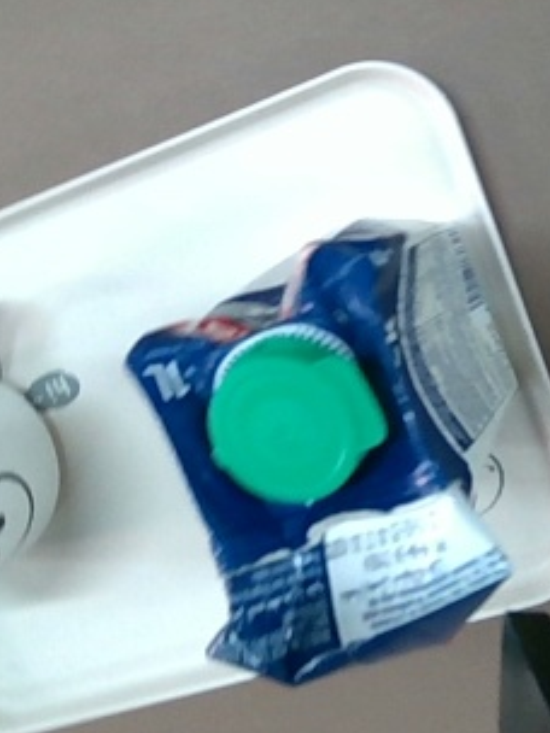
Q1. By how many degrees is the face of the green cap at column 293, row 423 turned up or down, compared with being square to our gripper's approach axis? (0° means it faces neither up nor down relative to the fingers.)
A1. 5° down

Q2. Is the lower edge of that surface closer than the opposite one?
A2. no

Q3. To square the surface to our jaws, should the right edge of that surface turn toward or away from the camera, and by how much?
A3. turn it 19° away from the camera

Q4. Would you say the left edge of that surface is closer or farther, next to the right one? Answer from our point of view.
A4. farther

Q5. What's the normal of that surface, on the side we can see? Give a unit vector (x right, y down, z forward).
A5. x=-0.34, y=0.26, z=-0.90

